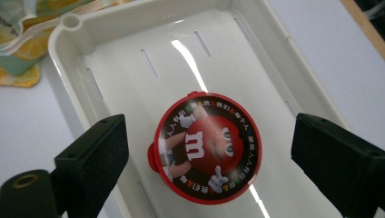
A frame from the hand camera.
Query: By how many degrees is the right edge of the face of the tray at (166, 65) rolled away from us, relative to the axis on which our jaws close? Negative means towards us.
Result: 10
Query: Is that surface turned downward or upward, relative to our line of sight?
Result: upward
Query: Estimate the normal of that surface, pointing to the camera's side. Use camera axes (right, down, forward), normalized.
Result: x=0.19, y=-0.26, z=-0.95
